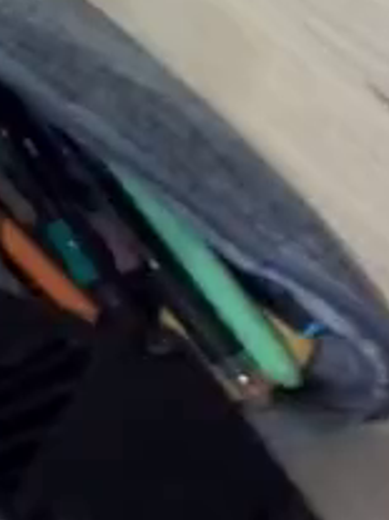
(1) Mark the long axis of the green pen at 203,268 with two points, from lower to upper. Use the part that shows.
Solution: 298,385 and 117,163
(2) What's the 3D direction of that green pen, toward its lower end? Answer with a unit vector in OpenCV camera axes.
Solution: [0.57, 0.82, 0.07]
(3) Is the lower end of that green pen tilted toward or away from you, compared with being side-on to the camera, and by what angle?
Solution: 5 degrees away from me
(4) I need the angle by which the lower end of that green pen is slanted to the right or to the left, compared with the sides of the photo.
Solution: 39 degrees to the right
